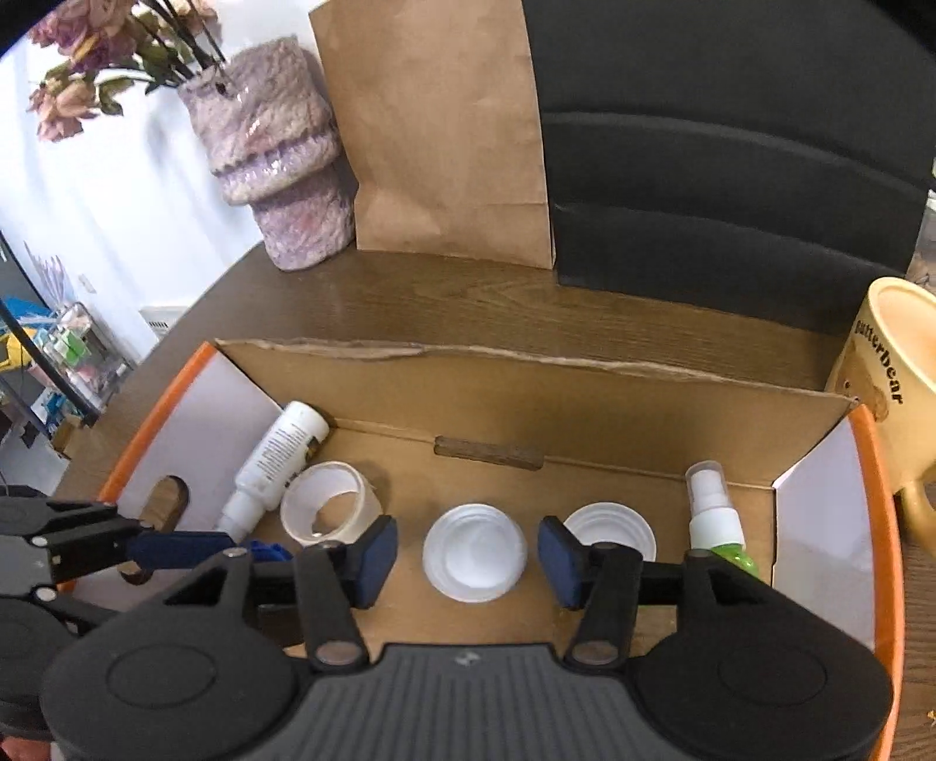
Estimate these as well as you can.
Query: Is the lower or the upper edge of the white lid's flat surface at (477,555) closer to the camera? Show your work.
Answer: Normal (right, down, forward): (-0.19, -0.53, -0.82)
Result: Lower.
